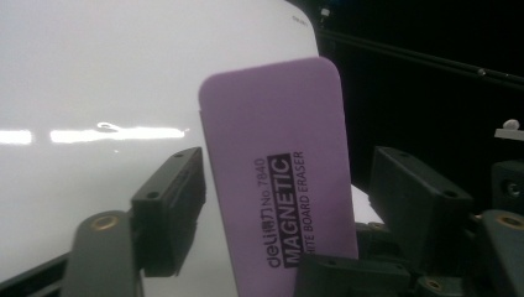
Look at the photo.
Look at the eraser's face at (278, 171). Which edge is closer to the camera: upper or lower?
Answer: Upper.
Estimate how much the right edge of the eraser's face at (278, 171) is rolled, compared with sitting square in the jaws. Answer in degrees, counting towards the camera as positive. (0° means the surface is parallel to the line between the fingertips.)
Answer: -4
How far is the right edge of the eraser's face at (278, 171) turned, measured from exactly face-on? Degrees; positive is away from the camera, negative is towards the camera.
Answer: 7
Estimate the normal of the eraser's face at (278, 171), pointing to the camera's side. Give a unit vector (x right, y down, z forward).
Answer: x=0.06, y=0.17, z=-0.98
